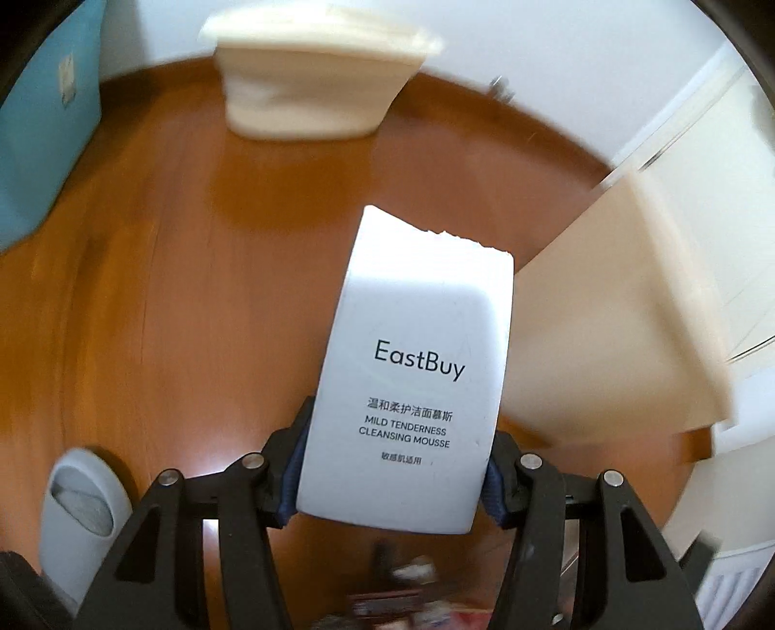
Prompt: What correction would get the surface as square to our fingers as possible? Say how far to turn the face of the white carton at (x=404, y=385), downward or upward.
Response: Turn it 30 degrees down

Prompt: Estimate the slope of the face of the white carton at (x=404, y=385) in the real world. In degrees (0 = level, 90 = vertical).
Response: 17 degrees

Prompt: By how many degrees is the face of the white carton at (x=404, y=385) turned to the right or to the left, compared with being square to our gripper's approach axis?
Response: 4 degrees right

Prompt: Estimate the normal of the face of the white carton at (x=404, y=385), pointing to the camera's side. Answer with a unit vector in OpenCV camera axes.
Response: [0.08, -0.29, -0.95]

